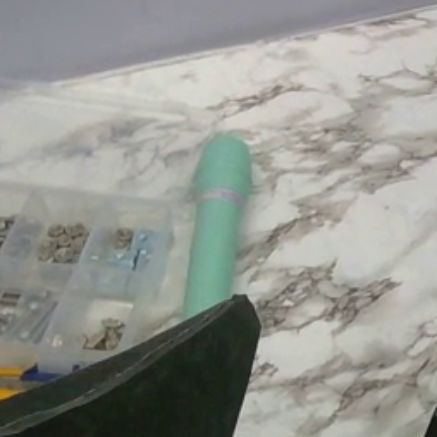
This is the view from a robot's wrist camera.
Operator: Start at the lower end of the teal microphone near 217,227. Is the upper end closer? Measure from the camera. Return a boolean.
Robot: false
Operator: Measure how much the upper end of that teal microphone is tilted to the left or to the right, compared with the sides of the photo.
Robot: right by 8°
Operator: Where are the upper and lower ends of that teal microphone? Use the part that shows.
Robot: 230,136 and 204,319
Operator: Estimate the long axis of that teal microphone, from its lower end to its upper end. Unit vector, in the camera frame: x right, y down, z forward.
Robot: (0.11, -0.83, 0.55)
